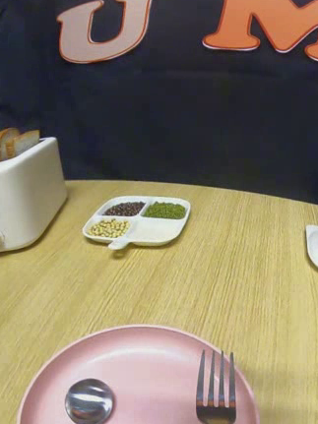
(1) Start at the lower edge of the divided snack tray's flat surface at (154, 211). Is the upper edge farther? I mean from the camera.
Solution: Yep.
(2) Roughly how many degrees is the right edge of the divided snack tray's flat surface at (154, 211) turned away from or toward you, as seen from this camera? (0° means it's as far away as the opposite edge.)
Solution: 4° toward.
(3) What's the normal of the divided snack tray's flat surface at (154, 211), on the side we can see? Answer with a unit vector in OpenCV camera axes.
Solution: [-0.03, -0.88, -0.48]
